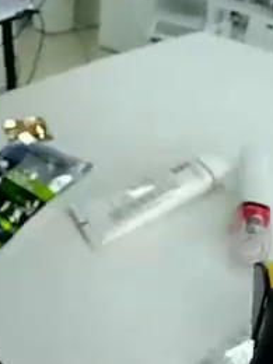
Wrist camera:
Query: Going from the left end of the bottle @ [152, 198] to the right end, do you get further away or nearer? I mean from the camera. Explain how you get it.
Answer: Ends: right [224, 161]; left [77, 232]
Axis, left to right (right, down, forward): [0.85, -0.37, 0.37]
Result: further away
